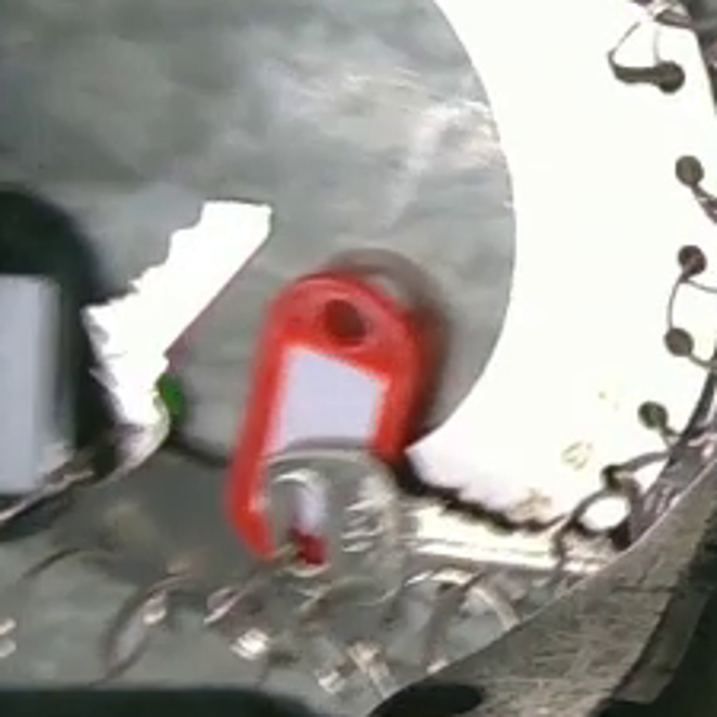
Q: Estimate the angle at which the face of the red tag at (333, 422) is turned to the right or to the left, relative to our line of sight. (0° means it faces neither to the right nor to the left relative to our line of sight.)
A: Left by 34 deg
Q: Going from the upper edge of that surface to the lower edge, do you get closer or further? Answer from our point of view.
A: Further
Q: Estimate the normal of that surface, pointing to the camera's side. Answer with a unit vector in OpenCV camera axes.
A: (-0.50, 0.37, -0.78)
